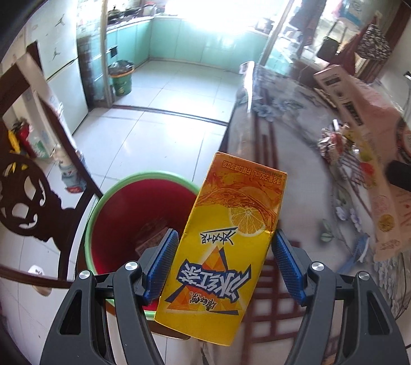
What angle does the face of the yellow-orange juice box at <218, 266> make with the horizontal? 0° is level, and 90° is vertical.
15°
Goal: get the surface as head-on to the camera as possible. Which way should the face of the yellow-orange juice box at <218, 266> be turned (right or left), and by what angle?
turn it 1° right
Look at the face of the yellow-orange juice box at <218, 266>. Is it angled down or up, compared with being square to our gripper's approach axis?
up
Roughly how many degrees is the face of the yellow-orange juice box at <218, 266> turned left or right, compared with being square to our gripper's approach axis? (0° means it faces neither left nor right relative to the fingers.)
1° right
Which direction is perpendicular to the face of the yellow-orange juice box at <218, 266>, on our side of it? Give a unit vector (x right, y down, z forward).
x=-0.08, y=-0.43, z=-0.90
